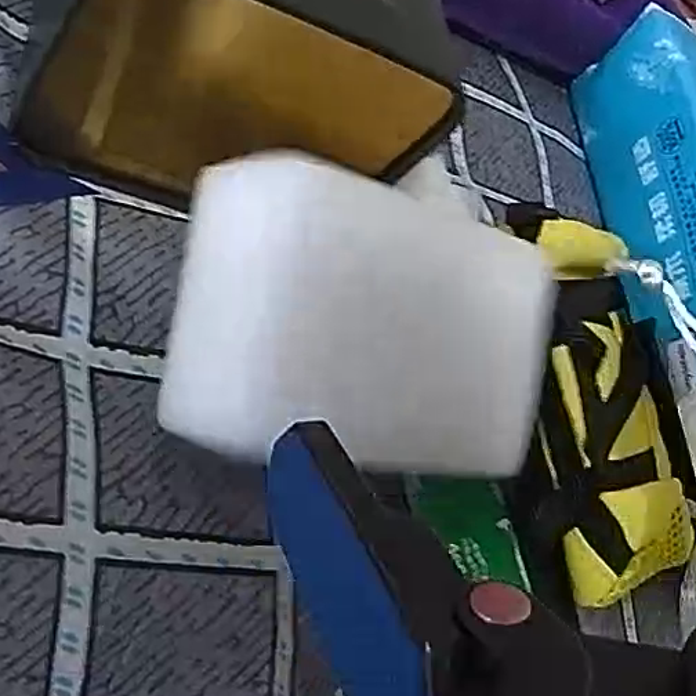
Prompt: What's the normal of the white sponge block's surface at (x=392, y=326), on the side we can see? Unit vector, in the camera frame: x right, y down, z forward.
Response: (0.56, 0.06, -0.83)

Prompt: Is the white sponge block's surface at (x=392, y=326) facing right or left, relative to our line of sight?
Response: right

